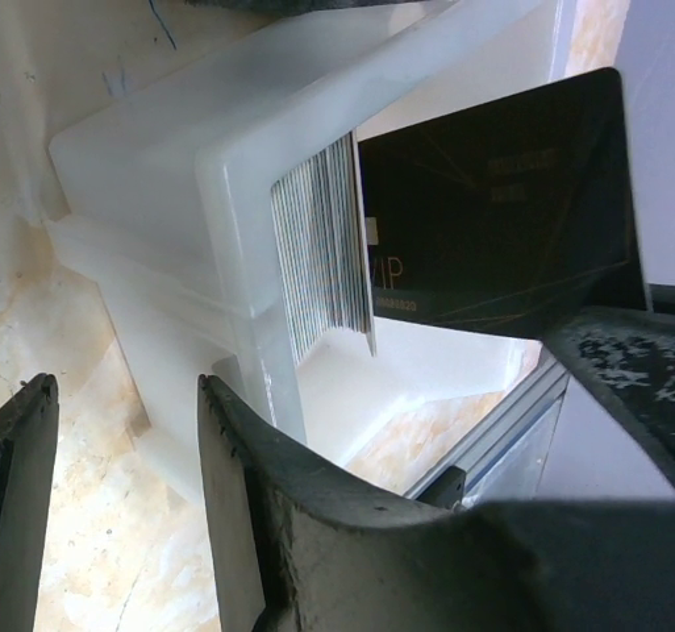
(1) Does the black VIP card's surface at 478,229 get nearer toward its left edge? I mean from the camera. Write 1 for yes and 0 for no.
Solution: 0
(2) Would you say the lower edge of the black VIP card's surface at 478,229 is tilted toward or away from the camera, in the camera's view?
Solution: away
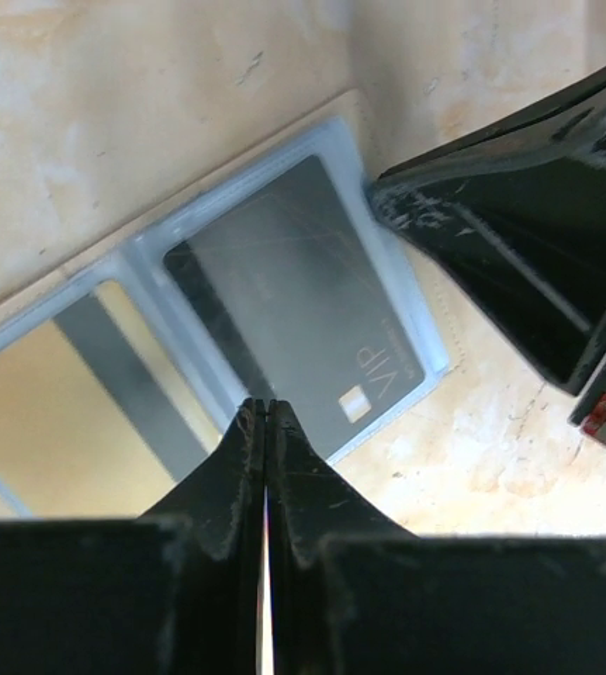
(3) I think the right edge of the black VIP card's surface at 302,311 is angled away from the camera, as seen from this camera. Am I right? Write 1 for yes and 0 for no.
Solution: 1
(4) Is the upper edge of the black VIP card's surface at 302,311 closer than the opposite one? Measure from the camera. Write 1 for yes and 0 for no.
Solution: 1
